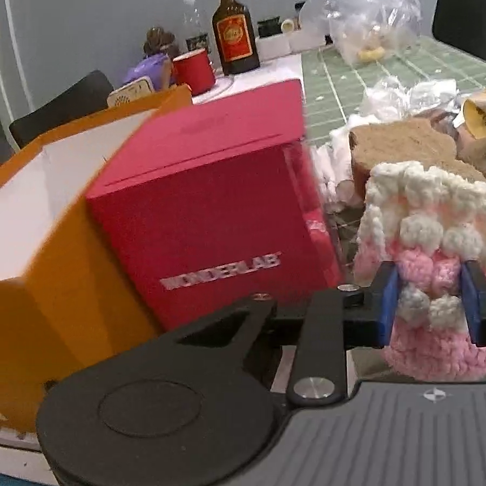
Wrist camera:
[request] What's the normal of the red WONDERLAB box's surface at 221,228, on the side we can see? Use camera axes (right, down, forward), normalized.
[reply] [-0.07, 0.59, -0.81]
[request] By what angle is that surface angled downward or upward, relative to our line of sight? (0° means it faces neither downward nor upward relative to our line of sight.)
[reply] 34° downward
